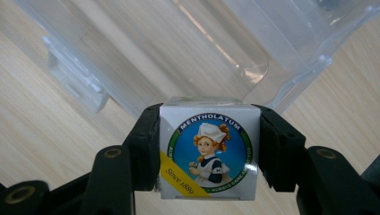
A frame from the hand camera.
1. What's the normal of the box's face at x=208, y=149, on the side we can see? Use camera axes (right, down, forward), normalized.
x=0.05, y=0.06, z=-1.00
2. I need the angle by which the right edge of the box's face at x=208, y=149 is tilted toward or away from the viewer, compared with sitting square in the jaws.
2 degrees away
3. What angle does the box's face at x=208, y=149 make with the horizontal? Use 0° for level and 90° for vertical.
6 degrees
